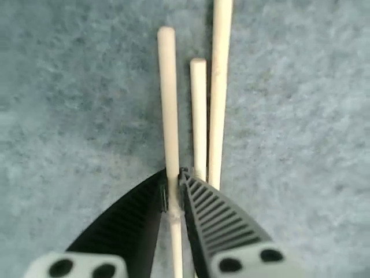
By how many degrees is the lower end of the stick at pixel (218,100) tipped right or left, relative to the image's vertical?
Left by 2°
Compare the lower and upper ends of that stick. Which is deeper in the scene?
The lower end
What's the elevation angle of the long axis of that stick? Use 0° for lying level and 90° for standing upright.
0°
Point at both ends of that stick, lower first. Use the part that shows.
(214,189) and (222,0)
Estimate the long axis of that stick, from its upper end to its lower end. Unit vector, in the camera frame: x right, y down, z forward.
[0.04, 0.81, 0.59]
